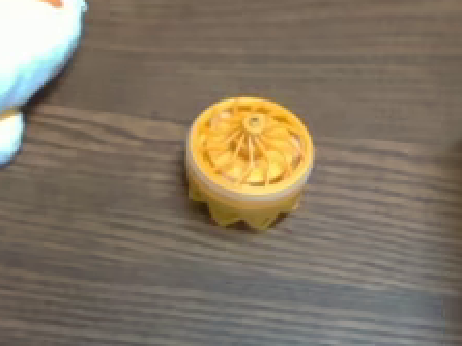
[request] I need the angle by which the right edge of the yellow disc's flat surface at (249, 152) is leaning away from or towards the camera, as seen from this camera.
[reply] 10° away
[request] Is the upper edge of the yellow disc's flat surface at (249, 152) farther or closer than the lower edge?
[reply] Farther
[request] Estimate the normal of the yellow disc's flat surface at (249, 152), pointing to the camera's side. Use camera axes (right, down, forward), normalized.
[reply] x=0.11, y=-0.61, z=-0.79
